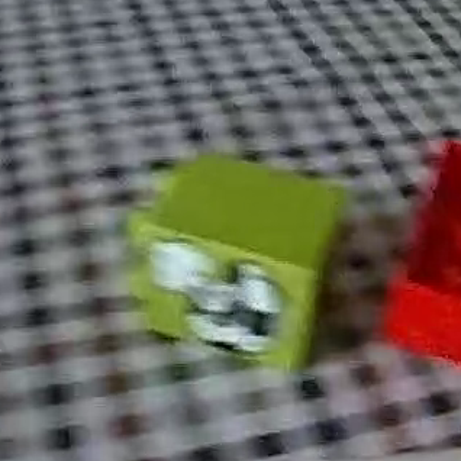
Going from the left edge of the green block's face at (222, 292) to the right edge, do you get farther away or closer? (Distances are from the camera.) Closer.
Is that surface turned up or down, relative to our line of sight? Down.
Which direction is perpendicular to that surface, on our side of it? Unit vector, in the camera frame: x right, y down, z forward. [-0.32, 0.55, -0.77]
